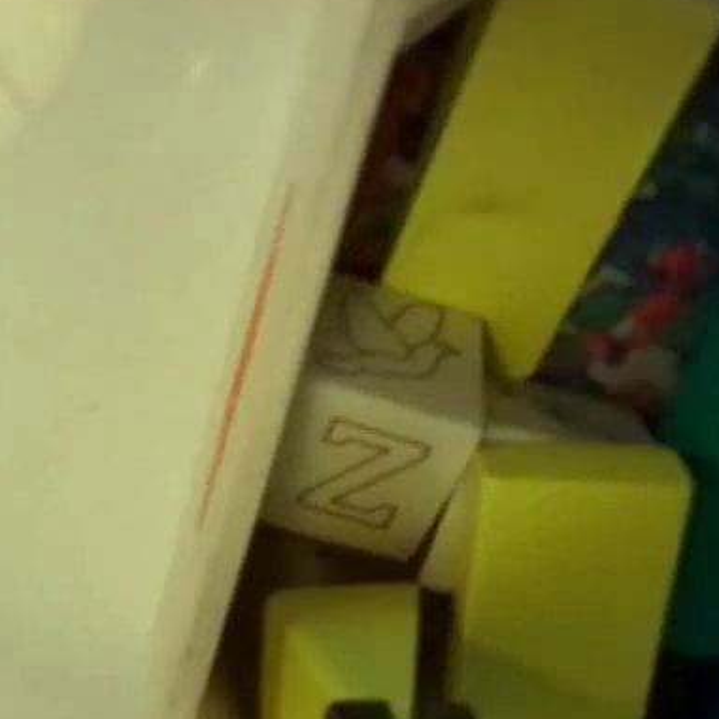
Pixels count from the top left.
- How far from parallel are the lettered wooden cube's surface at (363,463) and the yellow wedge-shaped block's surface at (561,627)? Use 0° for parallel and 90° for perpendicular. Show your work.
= Normal (right, down, forward): [0.01, 0.38, -0.92]
Other normal: [0.23, 0.08, -0.97]
Result: 22 degrees
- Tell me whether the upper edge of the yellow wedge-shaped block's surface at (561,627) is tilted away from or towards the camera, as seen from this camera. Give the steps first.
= Normal (right, down, forward): [0.23, 0.08, -0.97]
Result: towards
